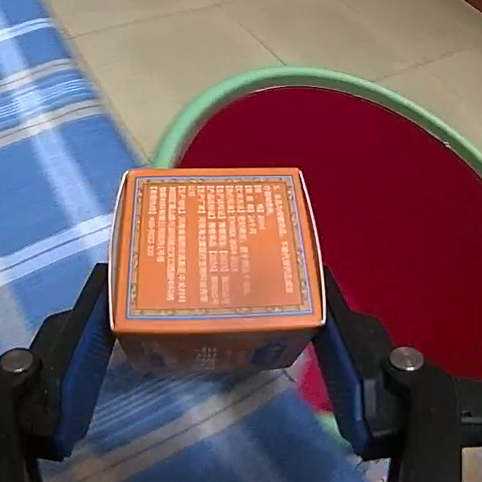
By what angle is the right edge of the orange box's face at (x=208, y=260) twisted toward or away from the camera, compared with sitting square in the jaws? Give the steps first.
Normal (right, down, forward): [0.15, -0.46, -0.88]
Line between the fingertips: [1.00, 0.00, 0.07]
Result: Away by 5°

